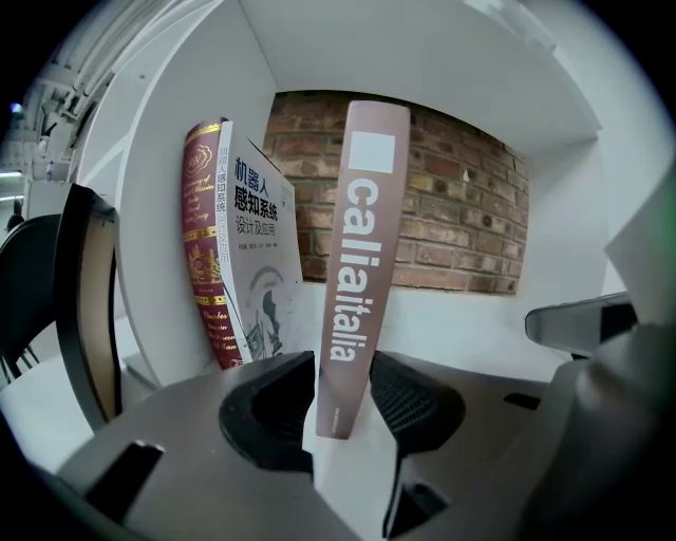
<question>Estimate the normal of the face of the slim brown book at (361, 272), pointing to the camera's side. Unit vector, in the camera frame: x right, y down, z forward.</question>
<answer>x=-0.09, y=0.17, z=-0.98</answer>
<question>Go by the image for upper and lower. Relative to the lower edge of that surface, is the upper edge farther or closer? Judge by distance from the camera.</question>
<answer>Closer</answer>
